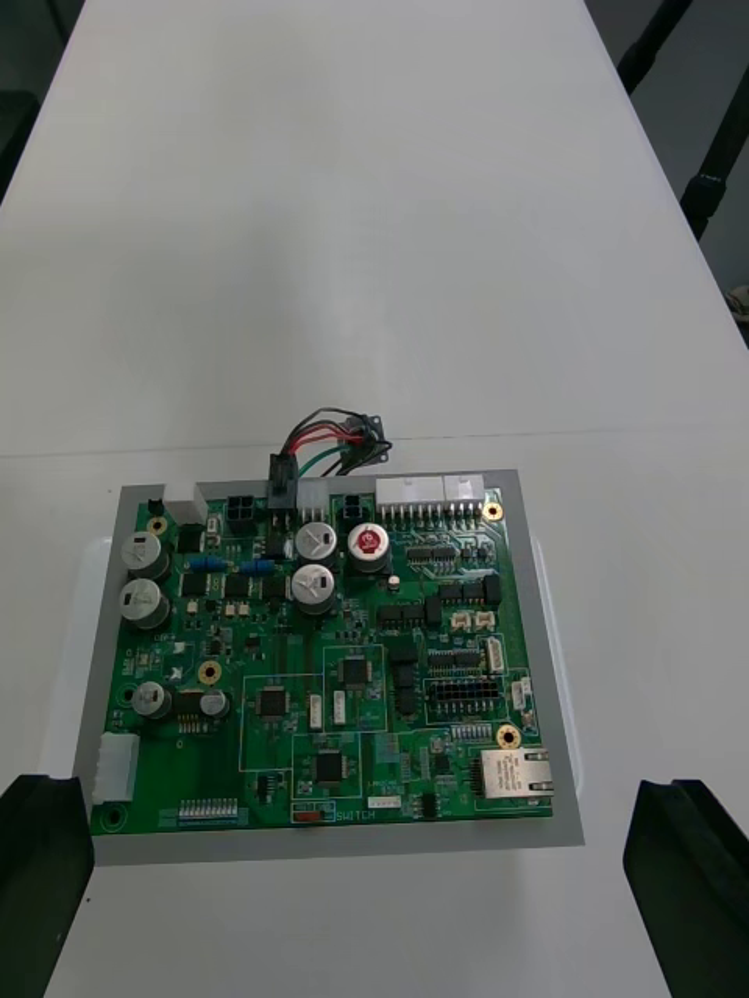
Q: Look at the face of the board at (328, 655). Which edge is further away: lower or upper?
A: The upper edge
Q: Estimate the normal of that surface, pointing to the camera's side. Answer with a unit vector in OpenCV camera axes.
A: (-0.02, -0.47, -0.88)
